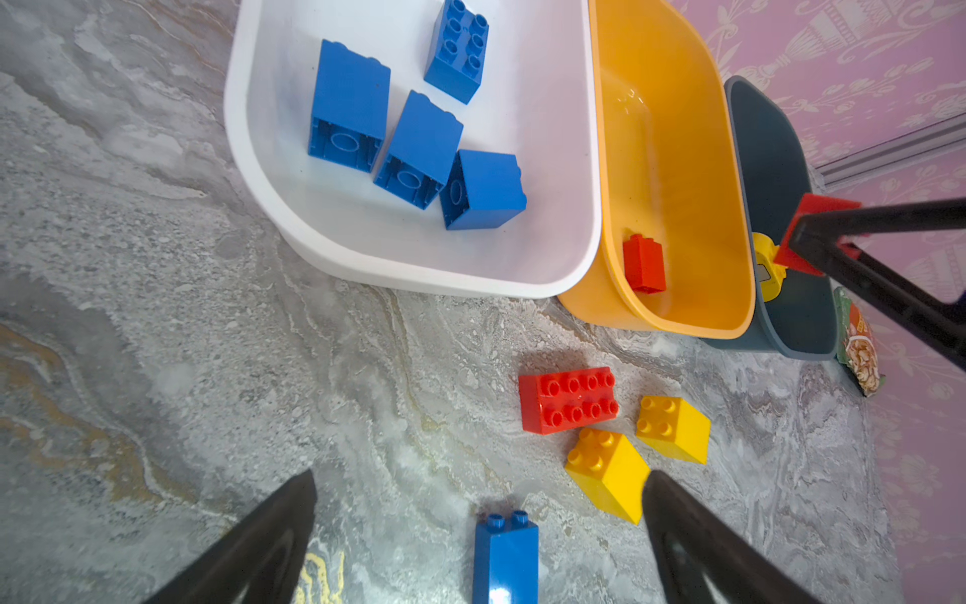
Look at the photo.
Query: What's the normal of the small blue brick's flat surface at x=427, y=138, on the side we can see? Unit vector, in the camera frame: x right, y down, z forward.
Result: (0.50, -0.17, -0.85)
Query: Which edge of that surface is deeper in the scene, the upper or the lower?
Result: Upper
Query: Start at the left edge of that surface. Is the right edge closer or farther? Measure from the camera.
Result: Farther
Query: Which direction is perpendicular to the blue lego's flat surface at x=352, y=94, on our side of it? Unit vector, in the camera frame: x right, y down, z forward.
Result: (0.49, -0.17, -0.85)
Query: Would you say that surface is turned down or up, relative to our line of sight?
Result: Up
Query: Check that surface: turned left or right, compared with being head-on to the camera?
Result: Right
